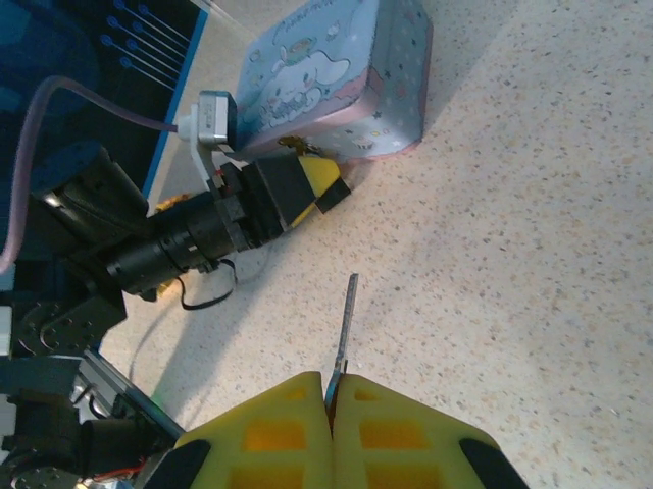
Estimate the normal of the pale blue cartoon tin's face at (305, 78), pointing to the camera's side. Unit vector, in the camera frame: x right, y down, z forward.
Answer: (-0.69, -0.25, -0.68)
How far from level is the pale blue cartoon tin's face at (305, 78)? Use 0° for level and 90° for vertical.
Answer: 2°
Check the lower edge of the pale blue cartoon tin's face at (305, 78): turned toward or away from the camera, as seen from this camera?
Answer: toward
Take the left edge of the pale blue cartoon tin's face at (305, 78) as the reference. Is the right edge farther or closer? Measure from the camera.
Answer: closer
